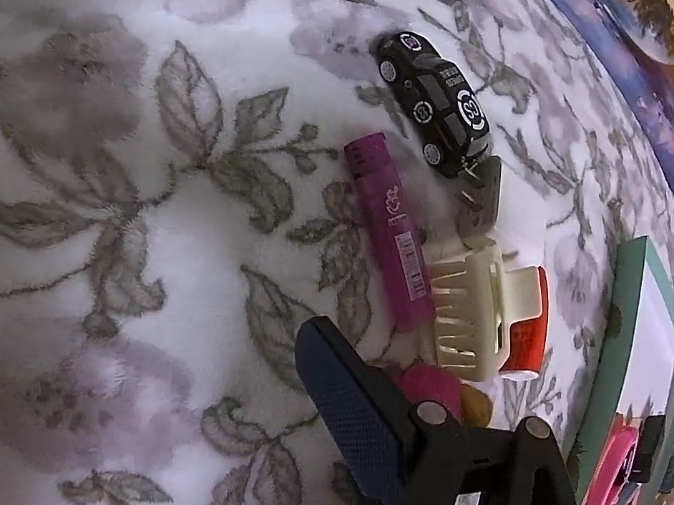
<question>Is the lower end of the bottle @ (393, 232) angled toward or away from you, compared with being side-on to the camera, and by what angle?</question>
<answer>1 deg away</answer>
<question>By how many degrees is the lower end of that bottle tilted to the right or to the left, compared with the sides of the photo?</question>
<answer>16 deg right</answer>
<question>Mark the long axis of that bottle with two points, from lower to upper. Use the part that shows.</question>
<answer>(415, 329) and (361, 137)</answer>
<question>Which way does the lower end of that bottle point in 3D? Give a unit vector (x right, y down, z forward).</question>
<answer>[0.29, 0.96, 0.02]</answer>
